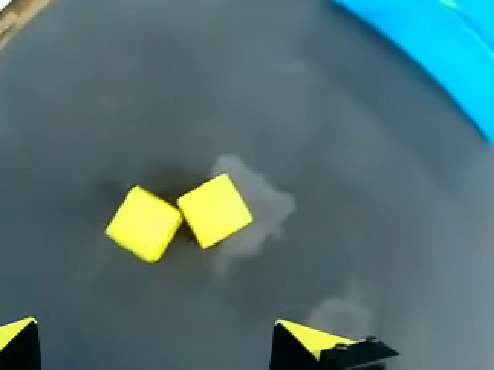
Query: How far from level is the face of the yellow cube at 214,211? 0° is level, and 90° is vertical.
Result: 3°.
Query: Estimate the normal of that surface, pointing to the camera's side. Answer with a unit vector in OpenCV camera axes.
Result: x=0.18, y=-0.22, z=-0.96
